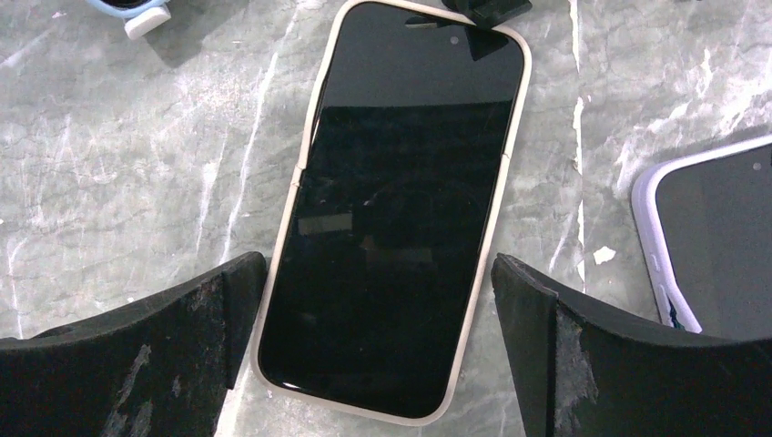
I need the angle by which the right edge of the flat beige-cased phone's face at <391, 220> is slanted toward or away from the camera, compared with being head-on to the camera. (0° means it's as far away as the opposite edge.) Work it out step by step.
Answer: Normal (right, down, forward): [-0.02, 0.00, -1.00]
Result: 0 degrees
